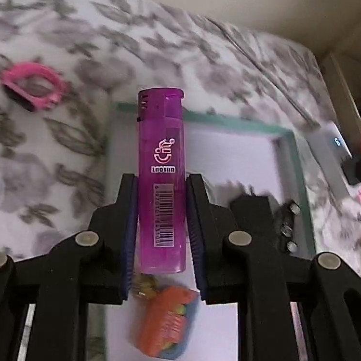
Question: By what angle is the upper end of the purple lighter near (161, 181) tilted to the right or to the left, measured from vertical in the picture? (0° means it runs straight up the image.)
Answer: 0°

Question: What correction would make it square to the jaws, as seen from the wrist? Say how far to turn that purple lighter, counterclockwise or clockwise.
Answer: turn it 1° CW

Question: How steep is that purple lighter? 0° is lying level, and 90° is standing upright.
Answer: 15°

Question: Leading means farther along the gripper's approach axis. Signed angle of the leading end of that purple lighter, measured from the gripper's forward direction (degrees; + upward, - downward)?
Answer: 58

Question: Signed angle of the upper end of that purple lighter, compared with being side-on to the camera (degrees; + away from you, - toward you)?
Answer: 2

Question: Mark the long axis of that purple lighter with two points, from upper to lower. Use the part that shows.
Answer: (160, 88) and (161, 273)

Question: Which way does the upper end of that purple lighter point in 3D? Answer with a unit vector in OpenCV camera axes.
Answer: x=-0.02, y=-1.00, z=0.04

